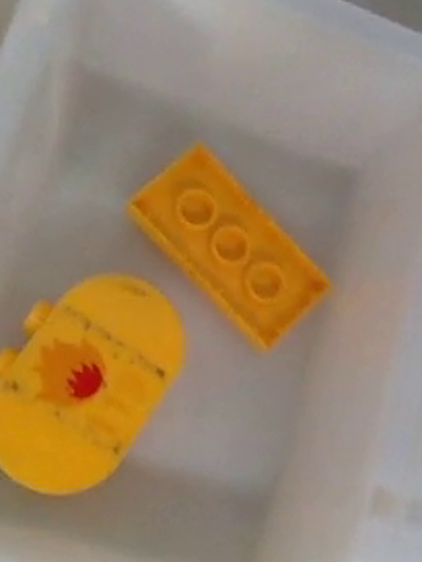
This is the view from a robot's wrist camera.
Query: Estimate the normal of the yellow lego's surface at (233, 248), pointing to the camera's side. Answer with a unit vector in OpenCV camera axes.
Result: (0.12, -0.13, -0.99)
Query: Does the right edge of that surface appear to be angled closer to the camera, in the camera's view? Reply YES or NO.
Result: NO
